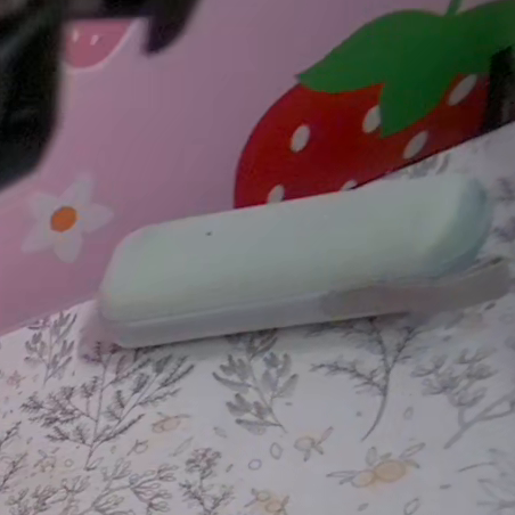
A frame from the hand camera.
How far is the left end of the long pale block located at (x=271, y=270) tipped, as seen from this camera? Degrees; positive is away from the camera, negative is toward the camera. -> 14
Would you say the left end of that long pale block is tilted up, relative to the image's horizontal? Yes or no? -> No.
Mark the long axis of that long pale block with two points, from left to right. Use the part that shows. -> (x=83, y=298) and (x=514, y=233)
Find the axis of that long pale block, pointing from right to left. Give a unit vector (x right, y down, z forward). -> [-0.97, 0.02, 0.24]
